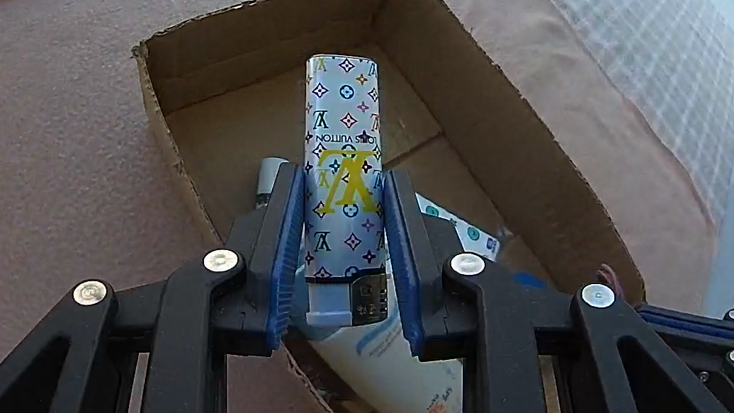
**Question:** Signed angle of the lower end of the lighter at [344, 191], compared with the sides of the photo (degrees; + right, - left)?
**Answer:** 1

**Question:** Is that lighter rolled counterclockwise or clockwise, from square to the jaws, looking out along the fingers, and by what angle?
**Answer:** 1 deg counterclockwise.

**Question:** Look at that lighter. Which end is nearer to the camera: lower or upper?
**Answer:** The lower end.

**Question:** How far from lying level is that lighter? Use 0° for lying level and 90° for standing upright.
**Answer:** 12 deg.

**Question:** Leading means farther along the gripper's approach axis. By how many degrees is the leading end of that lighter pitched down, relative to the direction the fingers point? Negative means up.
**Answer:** -50

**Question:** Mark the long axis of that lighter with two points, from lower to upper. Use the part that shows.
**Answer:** [347, 327] and [342, 54]

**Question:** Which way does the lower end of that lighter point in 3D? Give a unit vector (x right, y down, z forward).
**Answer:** [0.03, 0.99, -0.10]

